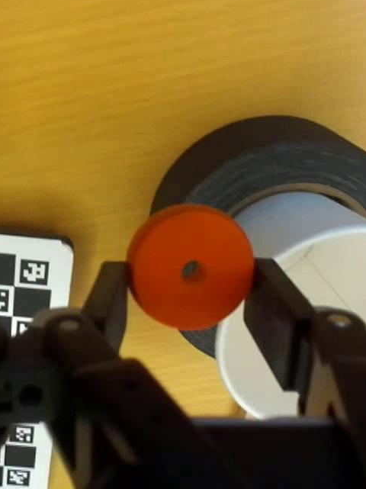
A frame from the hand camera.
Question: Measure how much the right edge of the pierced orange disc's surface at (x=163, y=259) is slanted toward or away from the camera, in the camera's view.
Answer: Away by 6 degrees

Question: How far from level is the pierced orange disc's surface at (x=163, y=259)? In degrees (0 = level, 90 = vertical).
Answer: 12 degrees

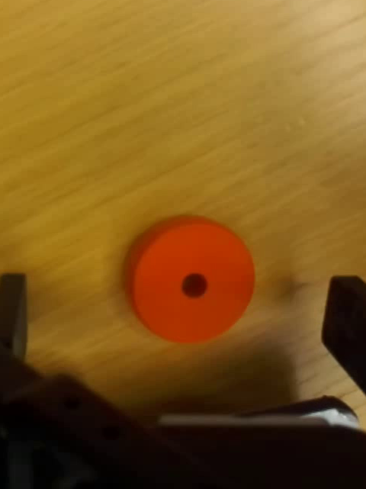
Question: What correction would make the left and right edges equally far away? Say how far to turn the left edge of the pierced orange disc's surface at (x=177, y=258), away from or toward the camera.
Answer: Turn it away from the camera by 16 degrees

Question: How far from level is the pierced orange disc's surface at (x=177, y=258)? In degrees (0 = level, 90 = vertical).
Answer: 1 degree

